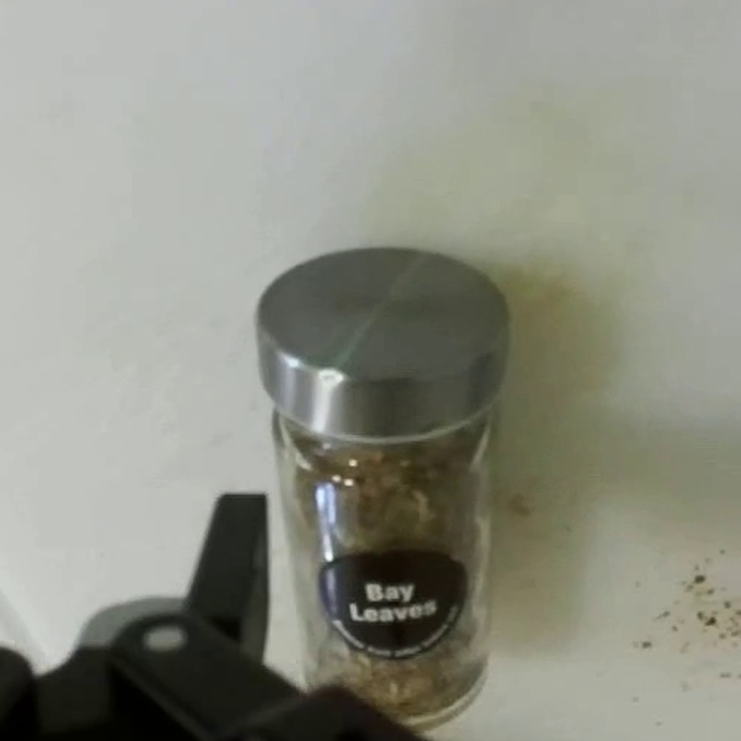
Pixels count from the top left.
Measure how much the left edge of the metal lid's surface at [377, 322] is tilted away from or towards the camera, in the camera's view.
0 degrees.
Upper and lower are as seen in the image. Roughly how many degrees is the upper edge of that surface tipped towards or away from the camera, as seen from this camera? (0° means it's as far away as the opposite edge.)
Away from the camera by 58 degrees.
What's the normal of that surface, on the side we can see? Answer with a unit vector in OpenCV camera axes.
[0.00, -0.82, -0.57]
